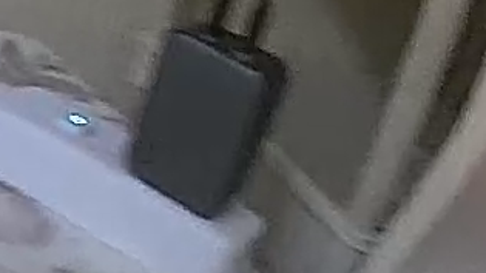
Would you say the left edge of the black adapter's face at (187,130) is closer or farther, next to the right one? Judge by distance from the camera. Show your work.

Normal (right, down, forward): x=-0.22, y=0.27, z=-0.94
Result: farther

